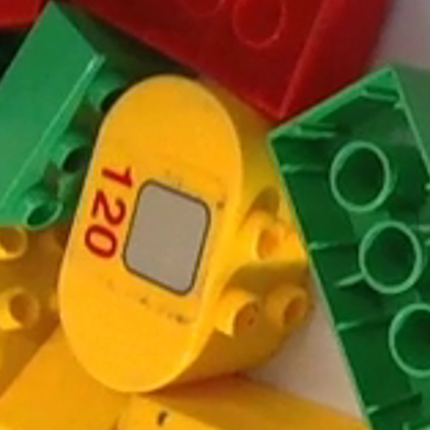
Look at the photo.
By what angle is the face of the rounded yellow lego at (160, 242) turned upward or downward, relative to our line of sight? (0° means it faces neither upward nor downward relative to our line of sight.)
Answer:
downward by 1 degree
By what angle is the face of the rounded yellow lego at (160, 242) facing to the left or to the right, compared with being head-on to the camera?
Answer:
to the left by 42 degrees
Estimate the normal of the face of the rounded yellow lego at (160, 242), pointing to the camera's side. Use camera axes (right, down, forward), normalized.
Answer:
[-0.63, 0.00, -0.78]
